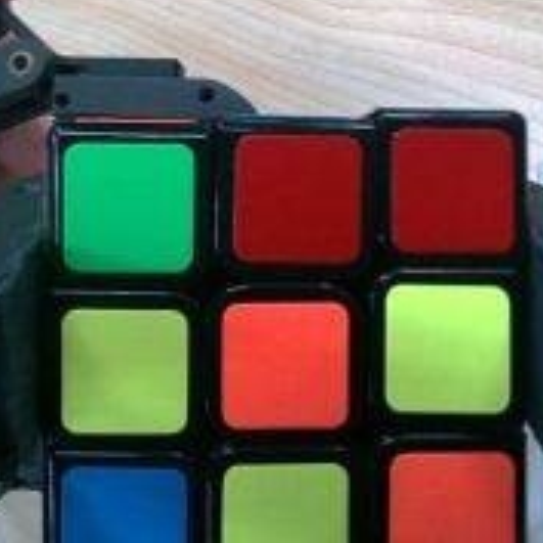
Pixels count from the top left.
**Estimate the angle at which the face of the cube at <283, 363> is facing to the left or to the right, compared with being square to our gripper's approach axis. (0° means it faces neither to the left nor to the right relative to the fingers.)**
To the right by 5 degrees.

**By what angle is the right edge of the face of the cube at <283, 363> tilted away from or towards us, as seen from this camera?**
Away from us by 12 degrees.

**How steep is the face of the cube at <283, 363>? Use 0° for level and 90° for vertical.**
46 degrees.

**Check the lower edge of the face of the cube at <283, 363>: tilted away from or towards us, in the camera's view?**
Away from us.

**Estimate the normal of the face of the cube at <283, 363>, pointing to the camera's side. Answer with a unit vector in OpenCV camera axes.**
(0.18, 0.14, -0.97)

